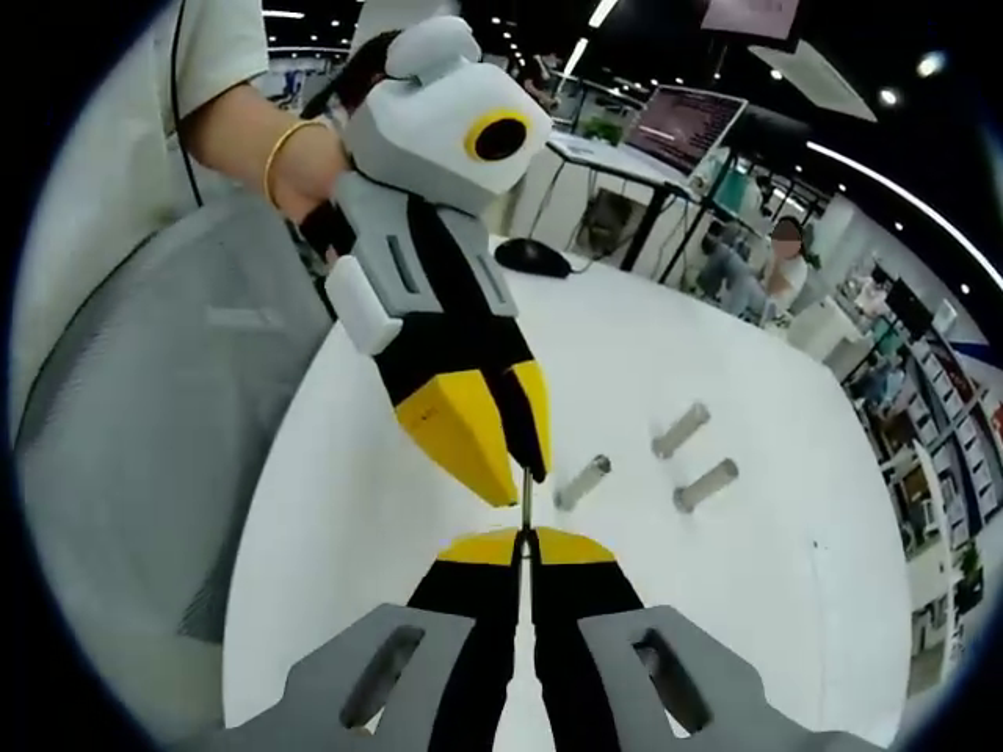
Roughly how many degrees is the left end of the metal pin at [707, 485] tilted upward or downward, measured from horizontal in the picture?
down by 35 degrees

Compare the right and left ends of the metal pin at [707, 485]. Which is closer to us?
right

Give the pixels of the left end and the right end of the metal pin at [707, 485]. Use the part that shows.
[677, 505] and [736, 464]

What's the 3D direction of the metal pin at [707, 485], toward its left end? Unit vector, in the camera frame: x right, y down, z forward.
x=-0.24, y=0.66, z=0.71

